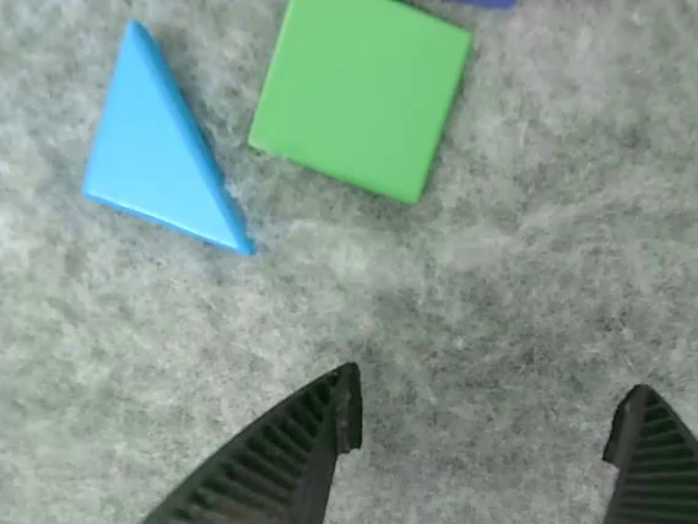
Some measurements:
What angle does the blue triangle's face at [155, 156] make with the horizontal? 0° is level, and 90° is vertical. 1 degree
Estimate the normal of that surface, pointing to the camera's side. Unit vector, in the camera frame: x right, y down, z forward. x=-0.02, y=0.11, z=-0.99
